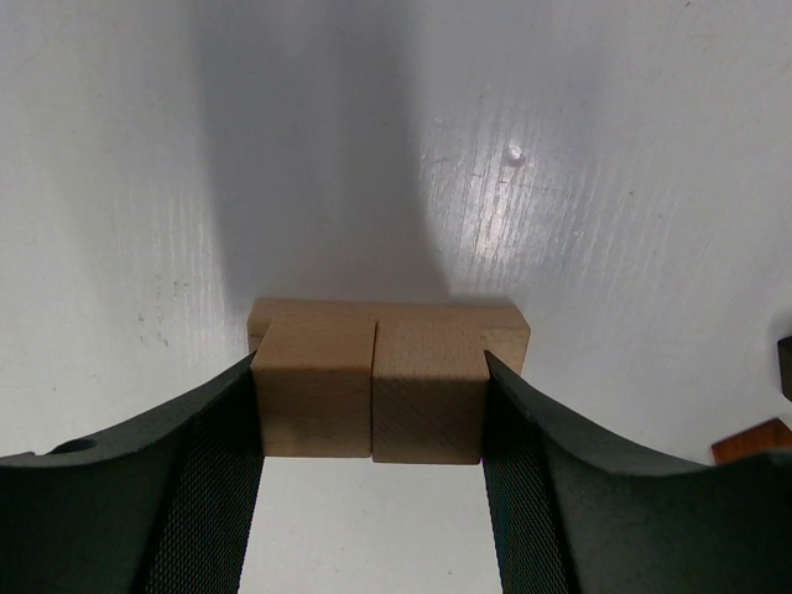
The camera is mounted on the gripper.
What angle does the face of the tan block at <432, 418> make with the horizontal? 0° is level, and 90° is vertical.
4 degrees
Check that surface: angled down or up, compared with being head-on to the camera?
down
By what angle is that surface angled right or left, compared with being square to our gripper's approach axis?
0 degrees
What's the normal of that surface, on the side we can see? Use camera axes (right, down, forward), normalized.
[0.00, 0.46, -0.89]
